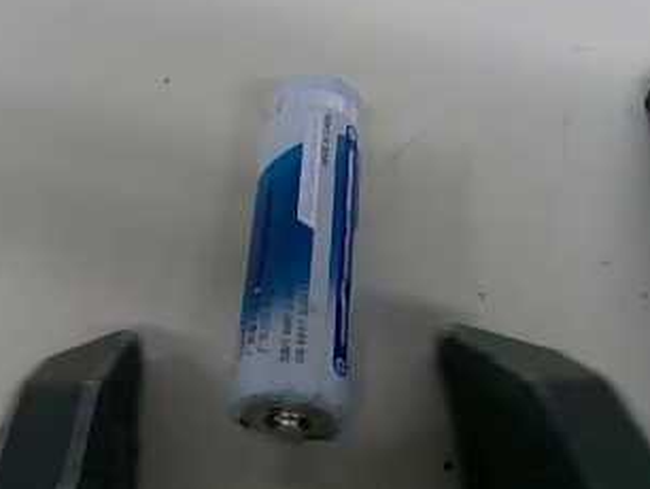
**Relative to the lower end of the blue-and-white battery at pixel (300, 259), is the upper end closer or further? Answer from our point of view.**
Further

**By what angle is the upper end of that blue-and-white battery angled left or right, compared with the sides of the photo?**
4 deg right

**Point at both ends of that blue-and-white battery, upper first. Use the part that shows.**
(314, 77) and (287, 438)

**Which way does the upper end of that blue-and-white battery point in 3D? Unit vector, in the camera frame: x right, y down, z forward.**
(0.04, -0.78, 0.62)

